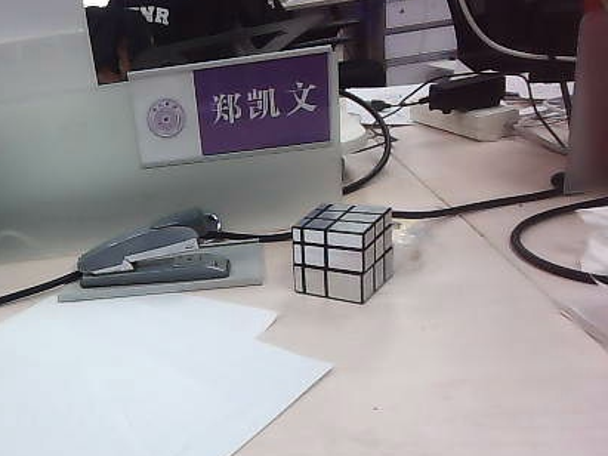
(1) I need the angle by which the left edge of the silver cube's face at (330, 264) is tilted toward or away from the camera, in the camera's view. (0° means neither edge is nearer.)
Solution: away from the camera by 33 deg
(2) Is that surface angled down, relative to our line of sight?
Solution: yep
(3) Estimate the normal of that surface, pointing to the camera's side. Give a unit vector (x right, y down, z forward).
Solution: x=-0.56, y=0.25, z=-0.79
